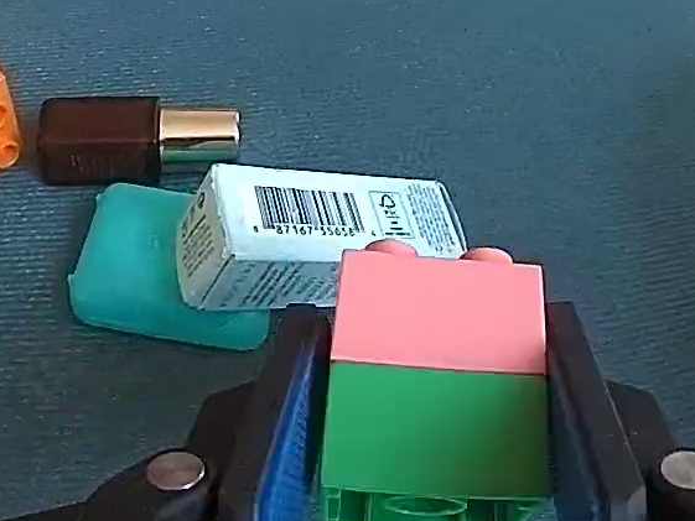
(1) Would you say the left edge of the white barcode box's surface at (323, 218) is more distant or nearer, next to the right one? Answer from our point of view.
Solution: Nearer.
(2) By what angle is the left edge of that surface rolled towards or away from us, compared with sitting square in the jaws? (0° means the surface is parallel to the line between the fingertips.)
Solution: 31 degrees towards.
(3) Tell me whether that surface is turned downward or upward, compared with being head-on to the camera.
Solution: Up.
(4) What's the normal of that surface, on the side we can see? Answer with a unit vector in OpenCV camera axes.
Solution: [0.47, -0.49, -0.74]
